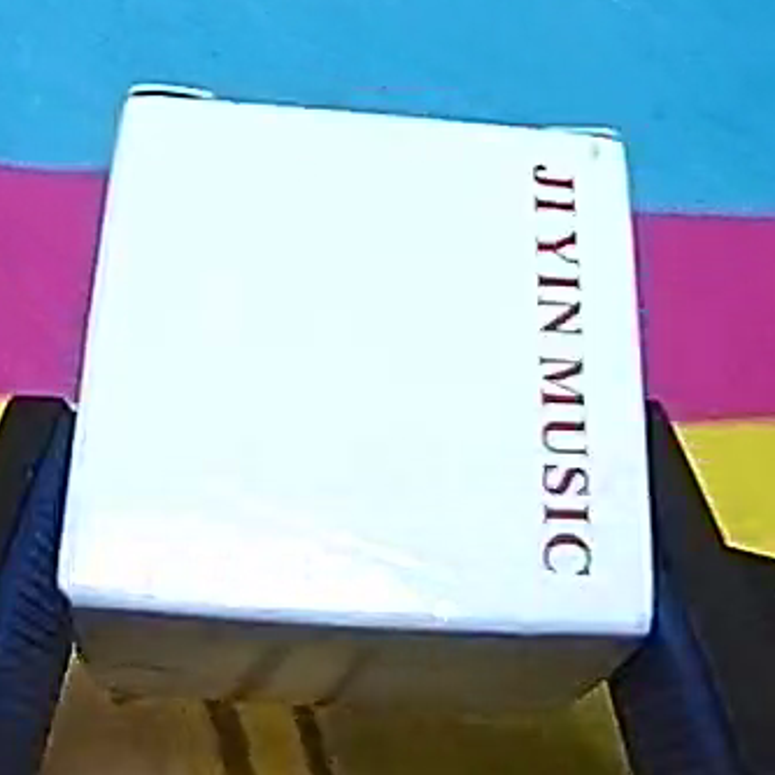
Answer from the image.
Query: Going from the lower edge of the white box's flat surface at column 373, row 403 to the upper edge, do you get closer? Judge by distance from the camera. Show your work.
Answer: Normal (right, down, forward): [0.15, -0.38, -0.91]
Result: no
